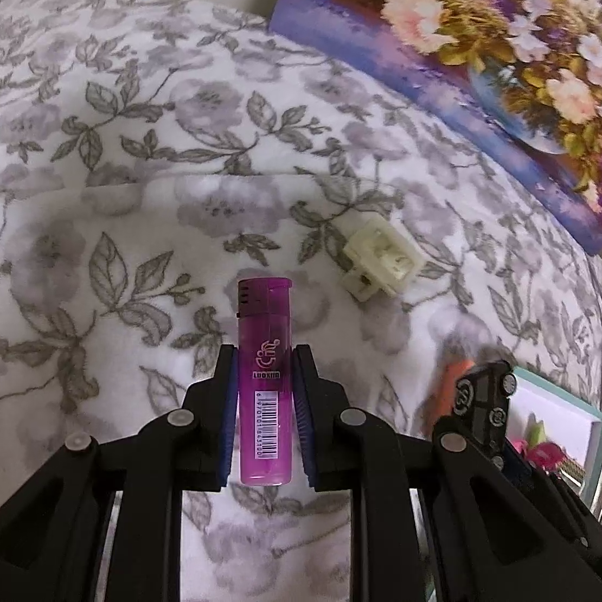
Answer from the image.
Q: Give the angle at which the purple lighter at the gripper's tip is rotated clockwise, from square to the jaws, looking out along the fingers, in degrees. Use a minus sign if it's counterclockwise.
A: -2
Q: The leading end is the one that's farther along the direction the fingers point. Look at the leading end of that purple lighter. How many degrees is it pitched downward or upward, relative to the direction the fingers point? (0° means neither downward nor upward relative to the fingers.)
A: 59 deg up
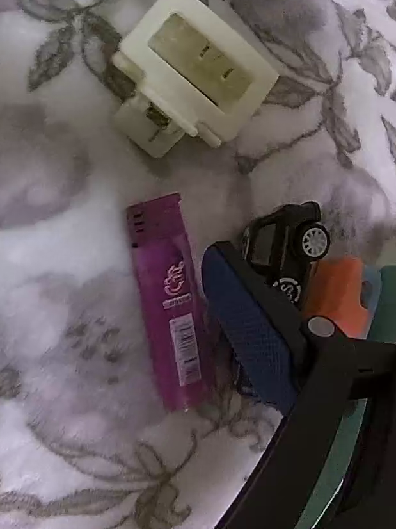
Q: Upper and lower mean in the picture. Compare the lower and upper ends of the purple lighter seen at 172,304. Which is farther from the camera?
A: lower
